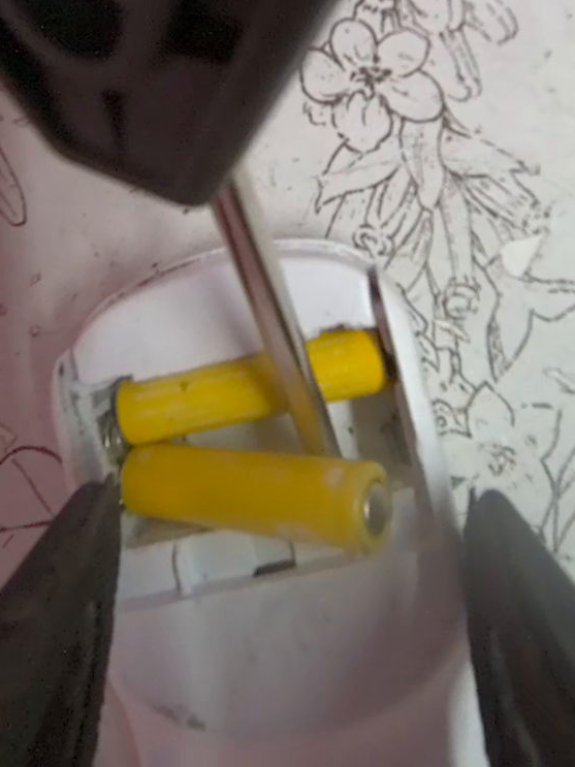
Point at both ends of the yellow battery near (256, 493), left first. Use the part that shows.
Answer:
(121, 474) and (391, 512)
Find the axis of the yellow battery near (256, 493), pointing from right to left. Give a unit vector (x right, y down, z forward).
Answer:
(-0.86, -0.04, 0.51)
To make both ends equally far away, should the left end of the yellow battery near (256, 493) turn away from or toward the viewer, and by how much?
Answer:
turn it toward the viewer by 33 degrees
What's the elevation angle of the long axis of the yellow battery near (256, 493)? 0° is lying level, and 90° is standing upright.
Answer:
22 degrees
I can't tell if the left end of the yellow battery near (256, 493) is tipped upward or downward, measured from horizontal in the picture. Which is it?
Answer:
upward
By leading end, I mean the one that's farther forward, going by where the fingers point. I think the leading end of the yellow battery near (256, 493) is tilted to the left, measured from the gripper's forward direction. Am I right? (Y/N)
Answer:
Y
